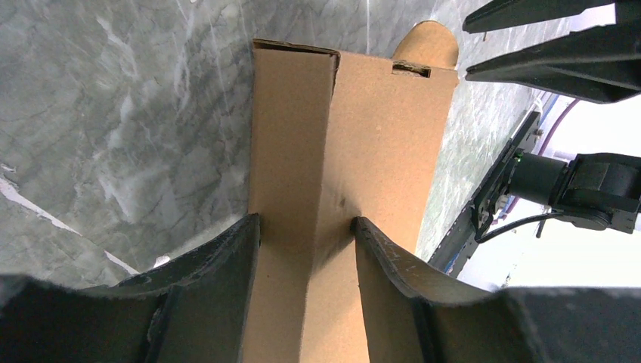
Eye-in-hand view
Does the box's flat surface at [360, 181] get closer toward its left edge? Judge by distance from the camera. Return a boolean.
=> true
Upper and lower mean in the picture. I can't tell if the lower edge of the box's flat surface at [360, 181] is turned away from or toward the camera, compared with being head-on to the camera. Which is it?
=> away
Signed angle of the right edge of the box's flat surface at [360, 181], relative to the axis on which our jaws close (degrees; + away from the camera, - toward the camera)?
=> 44
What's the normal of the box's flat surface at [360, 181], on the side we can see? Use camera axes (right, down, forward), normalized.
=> x=0.69, y=0.31, z=-0.65
